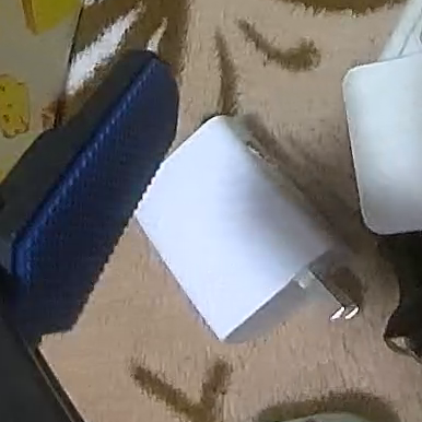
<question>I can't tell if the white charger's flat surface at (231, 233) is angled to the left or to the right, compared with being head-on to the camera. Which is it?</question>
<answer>left</answer>
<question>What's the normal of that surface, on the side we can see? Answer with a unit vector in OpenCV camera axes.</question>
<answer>x=-0.50, y=-0.15, z=-0.85</answer>
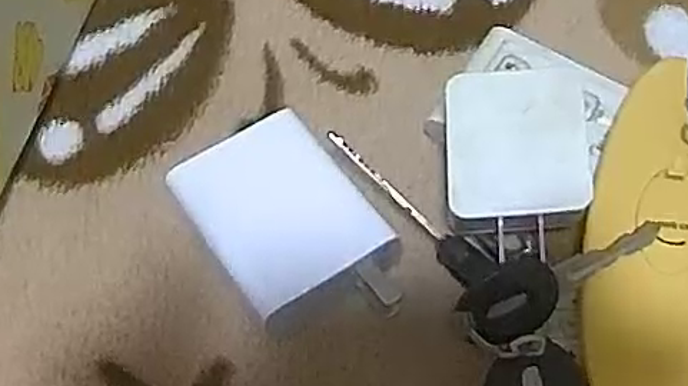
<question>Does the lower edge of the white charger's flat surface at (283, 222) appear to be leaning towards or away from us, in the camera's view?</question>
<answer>towards</answer>
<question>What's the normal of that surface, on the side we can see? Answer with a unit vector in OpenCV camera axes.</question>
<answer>x=-0.01, y=-0.45, z=-0.89</answer>
